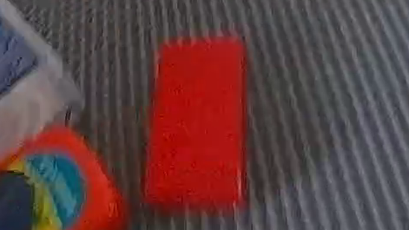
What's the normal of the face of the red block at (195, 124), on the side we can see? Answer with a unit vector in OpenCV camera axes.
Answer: [-0.17, -0.48, -0.86]
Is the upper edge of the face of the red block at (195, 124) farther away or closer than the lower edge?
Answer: Farther away.
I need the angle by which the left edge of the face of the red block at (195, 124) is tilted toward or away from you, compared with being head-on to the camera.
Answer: 12° away.
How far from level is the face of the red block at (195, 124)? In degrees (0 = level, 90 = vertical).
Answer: 2°.
